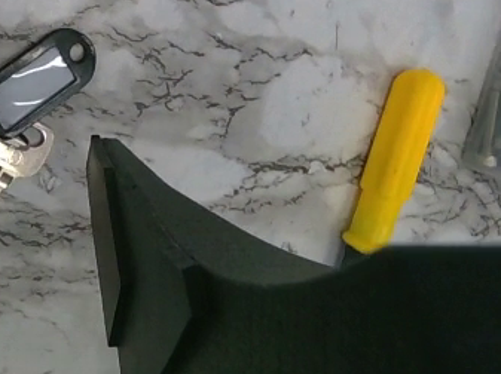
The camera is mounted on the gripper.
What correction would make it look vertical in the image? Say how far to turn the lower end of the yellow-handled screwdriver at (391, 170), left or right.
Turn it 20° right

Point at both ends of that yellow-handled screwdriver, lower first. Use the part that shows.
(356, 269) and (426, 69)

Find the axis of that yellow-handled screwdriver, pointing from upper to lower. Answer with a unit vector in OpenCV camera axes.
(-0.32, 0.93, 0.17)

